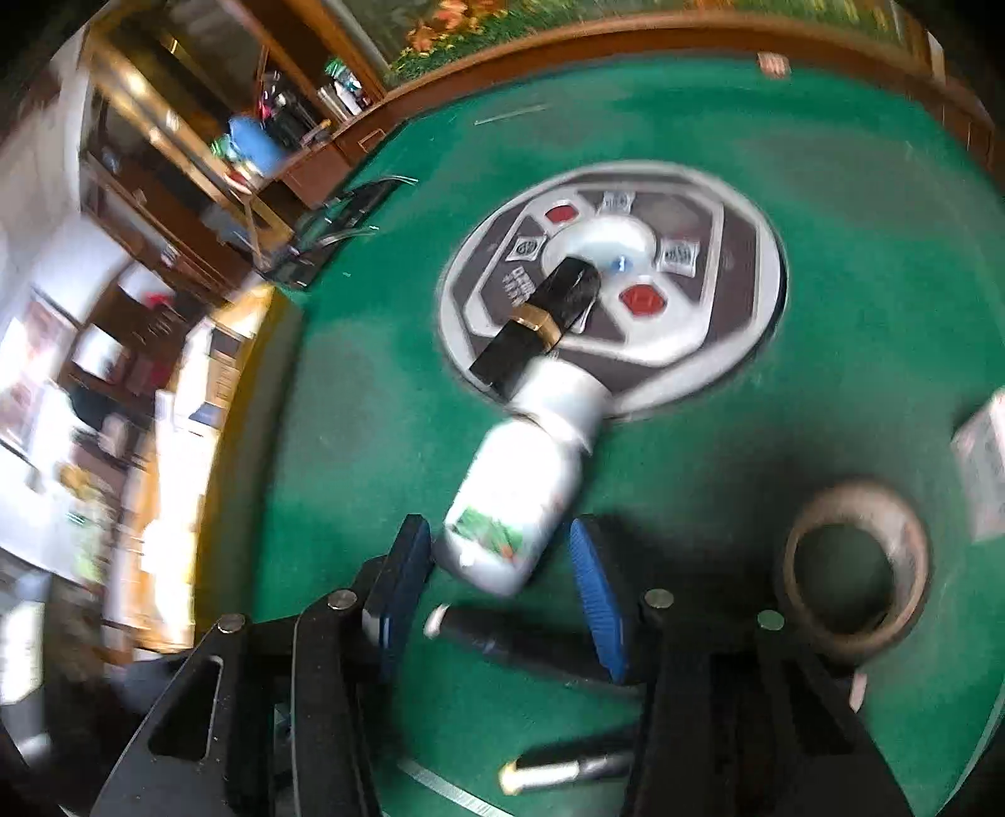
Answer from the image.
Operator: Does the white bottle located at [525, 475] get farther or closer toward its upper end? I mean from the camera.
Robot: farther
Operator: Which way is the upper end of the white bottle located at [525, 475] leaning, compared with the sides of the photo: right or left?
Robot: right
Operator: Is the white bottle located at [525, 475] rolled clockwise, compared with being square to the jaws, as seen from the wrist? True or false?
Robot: true
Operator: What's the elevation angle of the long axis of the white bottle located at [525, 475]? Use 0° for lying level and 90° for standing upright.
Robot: 3°
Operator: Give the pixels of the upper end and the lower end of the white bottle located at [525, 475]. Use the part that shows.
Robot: [576, 366] and [471, 583]
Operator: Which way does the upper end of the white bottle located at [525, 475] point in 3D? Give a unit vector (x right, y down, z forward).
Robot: [0.44, -0.85, 0.30]
